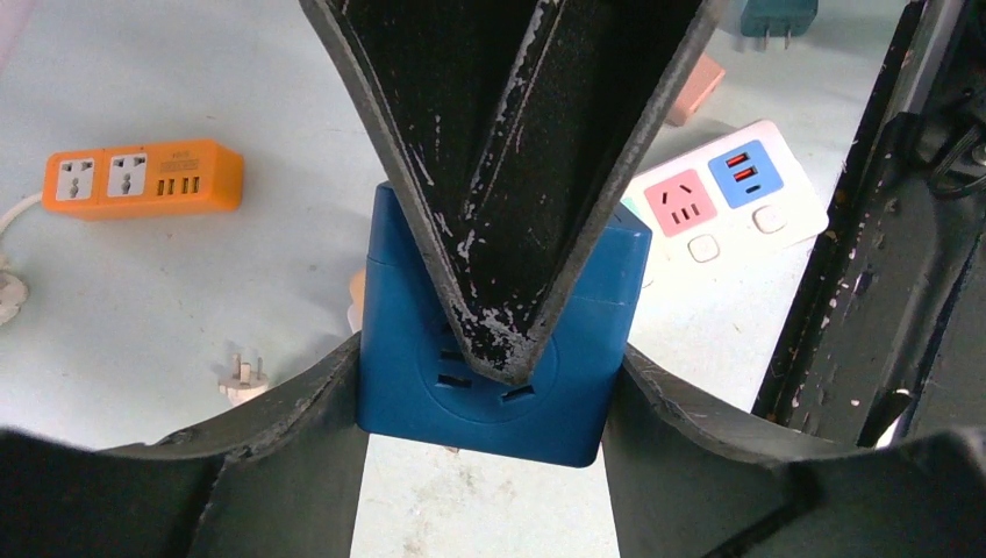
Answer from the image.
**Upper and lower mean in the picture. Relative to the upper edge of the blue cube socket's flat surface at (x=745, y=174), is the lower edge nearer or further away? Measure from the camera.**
Nearer

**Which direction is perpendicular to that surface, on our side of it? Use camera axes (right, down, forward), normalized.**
[-0.21, -0.14, -0.97]

